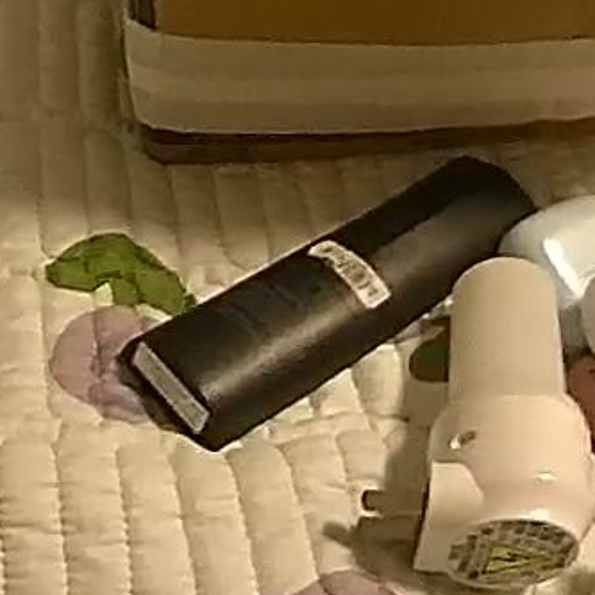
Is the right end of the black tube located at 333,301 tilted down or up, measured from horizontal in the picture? Up
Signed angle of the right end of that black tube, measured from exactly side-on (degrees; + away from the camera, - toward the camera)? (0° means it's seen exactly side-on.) 36
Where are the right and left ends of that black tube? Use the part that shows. 515,172 and 145,420
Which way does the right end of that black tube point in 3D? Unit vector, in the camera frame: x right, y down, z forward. x=0.70, y=-0.46, z=0.54
